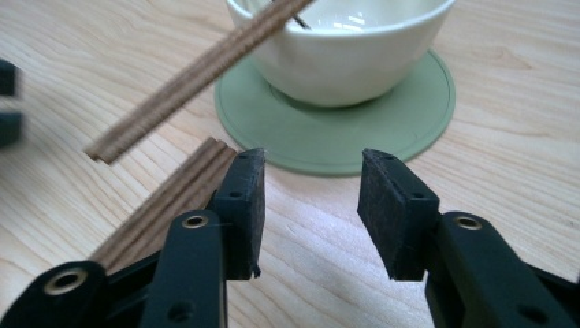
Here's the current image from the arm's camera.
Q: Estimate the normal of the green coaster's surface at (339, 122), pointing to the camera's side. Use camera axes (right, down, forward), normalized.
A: (-0.06, -0.58, -0.82)
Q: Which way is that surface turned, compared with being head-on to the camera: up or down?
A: Up.
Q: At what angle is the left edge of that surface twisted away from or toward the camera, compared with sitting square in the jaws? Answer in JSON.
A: {"direction": "away", "degrees": 4}
